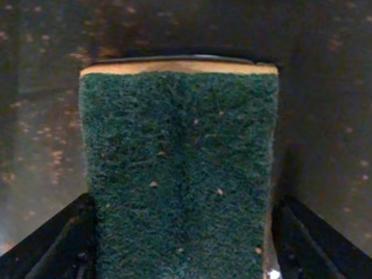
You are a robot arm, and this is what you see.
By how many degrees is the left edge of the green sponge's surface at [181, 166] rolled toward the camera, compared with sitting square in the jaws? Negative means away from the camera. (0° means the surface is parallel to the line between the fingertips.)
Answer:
-1
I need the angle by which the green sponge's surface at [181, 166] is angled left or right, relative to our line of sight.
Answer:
2 deg left
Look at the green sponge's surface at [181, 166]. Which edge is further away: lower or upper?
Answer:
lower
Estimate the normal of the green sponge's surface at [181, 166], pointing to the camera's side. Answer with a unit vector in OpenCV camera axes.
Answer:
x=-0.03, y=0.18, z=-0.98
